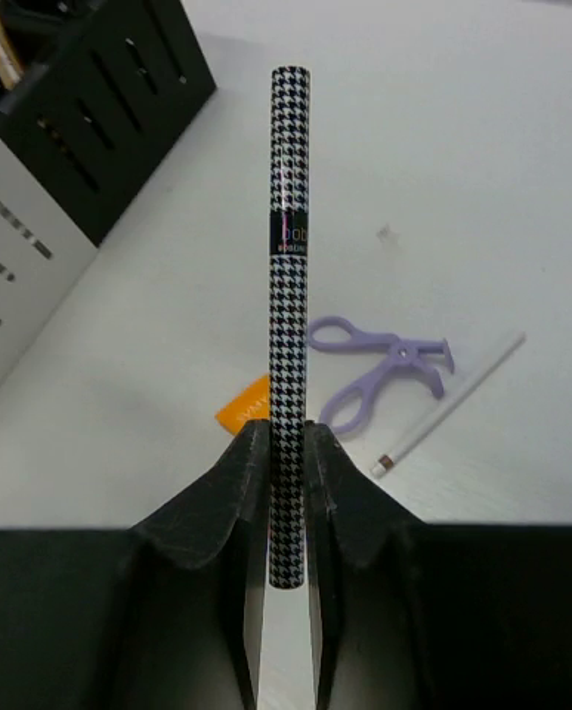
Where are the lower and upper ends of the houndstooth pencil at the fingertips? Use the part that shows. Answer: 283,588 and 291,67
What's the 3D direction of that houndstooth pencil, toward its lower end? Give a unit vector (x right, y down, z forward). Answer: x=-0.02, y=1.00, z=0.05
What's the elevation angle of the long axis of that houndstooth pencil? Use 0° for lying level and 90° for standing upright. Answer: 28 degrees
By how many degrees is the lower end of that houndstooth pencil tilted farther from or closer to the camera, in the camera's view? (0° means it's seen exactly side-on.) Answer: Farther by 1 degree
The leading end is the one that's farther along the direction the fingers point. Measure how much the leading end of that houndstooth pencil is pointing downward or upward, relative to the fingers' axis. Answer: Up by 44 degrees
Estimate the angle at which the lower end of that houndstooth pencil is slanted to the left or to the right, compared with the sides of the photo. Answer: Left by 1 degree
